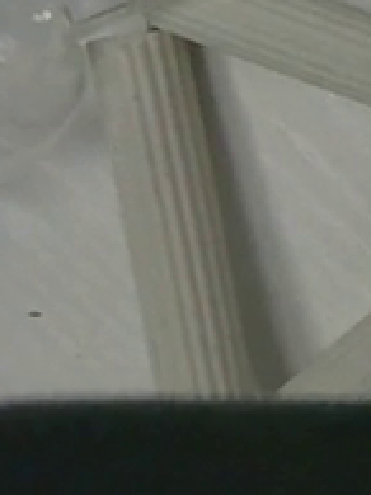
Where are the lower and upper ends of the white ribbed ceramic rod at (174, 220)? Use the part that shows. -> (209, 408) and (141, 33)
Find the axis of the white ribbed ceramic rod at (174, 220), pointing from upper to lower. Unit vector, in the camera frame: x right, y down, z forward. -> [0.18, 0.97, 0.17]
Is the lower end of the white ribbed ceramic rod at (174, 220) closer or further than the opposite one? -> further
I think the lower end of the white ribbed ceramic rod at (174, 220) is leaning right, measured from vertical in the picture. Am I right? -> yes
